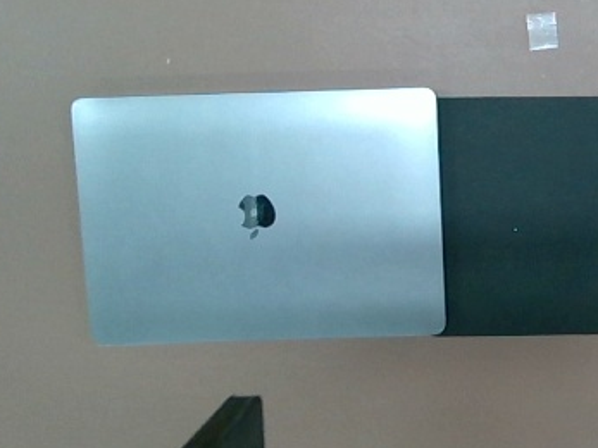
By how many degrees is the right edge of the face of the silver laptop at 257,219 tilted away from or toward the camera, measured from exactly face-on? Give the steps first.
Normal (right, down, forward): [-0.28, 0.19, -0.94]
Result: 20° toward
